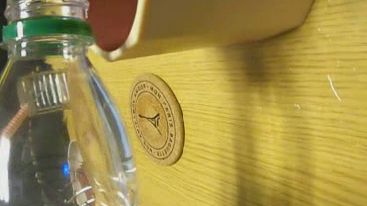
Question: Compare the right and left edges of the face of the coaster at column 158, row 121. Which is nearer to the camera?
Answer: right

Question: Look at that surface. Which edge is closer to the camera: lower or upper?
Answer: upper

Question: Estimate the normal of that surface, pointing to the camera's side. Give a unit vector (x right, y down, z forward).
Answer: x=-0.82, y=0.18, z=-0.54

